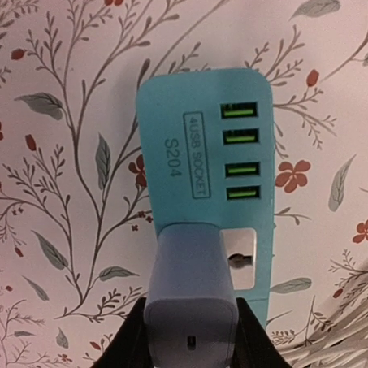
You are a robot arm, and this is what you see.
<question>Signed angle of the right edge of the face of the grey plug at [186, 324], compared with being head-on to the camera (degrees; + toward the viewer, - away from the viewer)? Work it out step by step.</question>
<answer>Normal (right, down, forward): x=-0.06, y=0.29, z=-0.95
Result: 4</answer>
